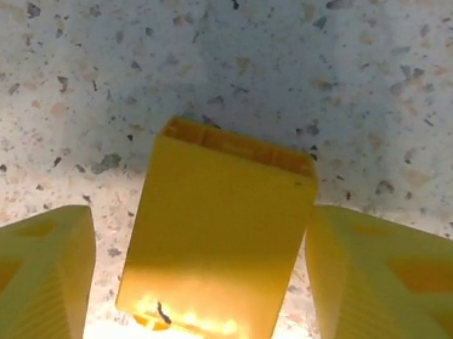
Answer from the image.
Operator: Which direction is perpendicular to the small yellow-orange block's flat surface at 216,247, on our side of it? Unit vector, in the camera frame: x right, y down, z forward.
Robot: (-0.07, 0.31, -0.95)
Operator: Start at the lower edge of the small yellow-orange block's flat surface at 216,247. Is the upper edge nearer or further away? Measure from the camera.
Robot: nearer
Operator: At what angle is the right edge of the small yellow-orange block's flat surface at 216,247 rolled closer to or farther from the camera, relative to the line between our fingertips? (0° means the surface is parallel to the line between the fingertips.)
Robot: closer by 8 deg
